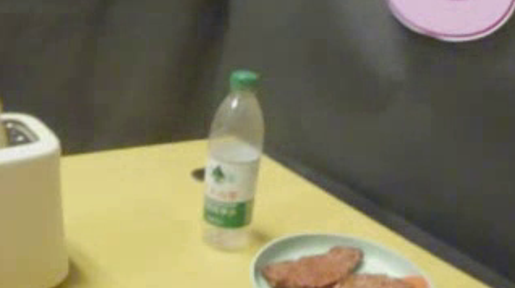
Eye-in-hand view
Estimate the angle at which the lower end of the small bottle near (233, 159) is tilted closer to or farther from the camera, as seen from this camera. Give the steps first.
Ends: lower (226, 248); upper (245, 71)
Axis, upper to lower (right, down, forward): [-0.10, 0.98, 0.18]
Result: Farther by 13°.
